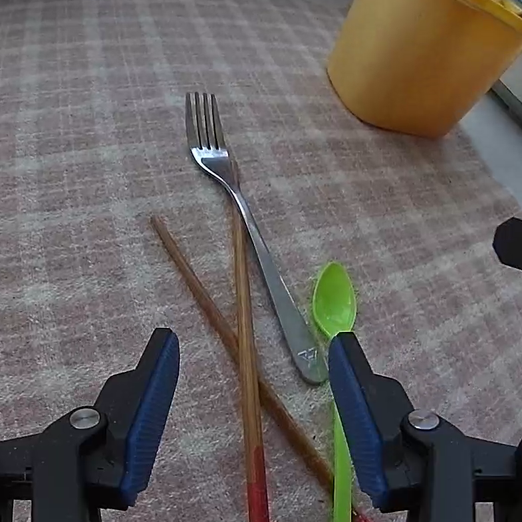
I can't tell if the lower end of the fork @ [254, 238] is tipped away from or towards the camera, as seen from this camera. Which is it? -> Towards.
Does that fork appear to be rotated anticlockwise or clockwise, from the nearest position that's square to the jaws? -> Anticlockwise.
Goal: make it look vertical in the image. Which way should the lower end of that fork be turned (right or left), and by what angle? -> Turn it 25 deg left.
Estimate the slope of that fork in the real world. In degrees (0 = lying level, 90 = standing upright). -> 0 deg.
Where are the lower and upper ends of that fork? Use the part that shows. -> [321, 383] and [185, 93]
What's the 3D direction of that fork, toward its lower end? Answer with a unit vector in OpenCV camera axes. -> x=0.40, y=0.85, z=-0.35
